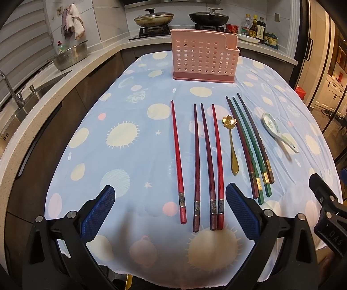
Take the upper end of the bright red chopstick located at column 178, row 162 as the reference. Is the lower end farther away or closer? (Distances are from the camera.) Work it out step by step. Ends: lower column 183, row 223; upper column 172, row 100
Axis, upper to lower (right, down, forward): x=0.06, y=0.79, z=-0.61
Result: closer
